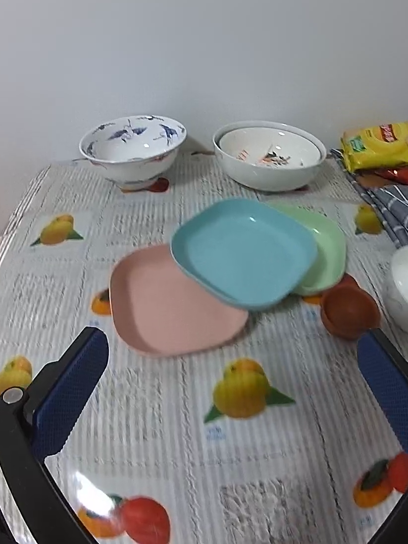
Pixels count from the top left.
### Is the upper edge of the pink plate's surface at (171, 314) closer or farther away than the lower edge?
farther away

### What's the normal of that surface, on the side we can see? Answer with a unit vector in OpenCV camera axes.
(-0.04, -0.60, -0.80)

